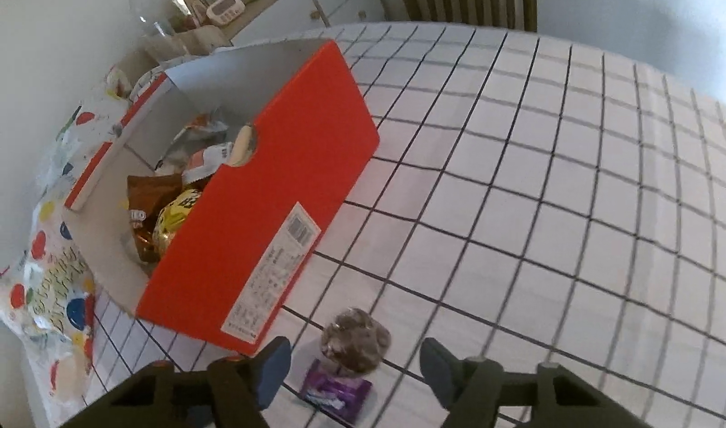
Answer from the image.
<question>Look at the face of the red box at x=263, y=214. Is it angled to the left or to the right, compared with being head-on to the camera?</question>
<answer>right</answer>
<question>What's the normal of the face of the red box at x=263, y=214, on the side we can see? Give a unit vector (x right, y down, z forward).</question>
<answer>[0.82, 0.24, -0.52]</answer>
